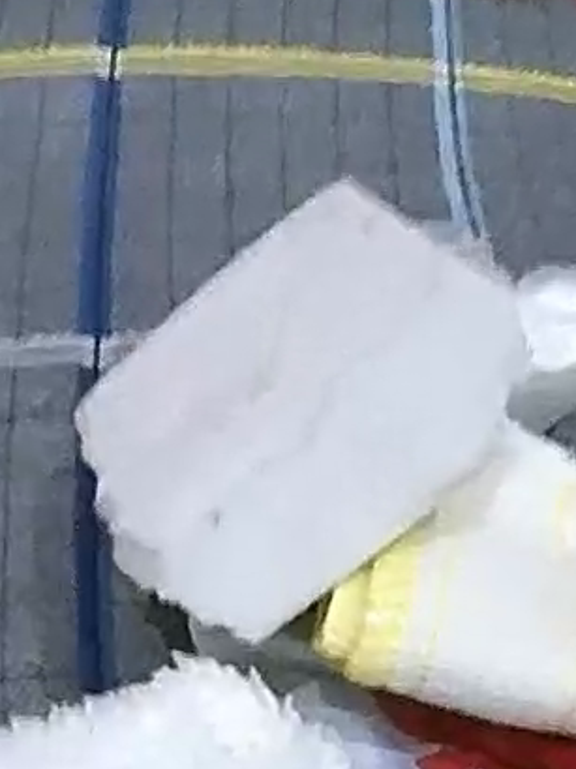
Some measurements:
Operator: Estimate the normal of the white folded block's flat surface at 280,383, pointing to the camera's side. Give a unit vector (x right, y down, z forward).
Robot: x=-0.50, y=-0.64, z=-0.58
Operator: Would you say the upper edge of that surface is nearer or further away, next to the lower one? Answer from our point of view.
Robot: Further away
